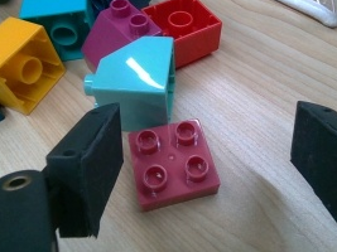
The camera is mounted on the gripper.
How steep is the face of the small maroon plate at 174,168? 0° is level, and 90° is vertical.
2°
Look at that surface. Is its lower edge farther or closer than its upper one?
closer
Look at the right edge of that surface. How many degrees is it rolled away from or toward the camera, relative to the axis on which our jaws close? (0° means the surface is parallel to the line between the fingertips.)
0°
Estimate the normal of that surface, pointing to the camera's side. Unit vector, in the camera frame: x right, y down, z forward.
(-0.05, -0.47, -0.88)
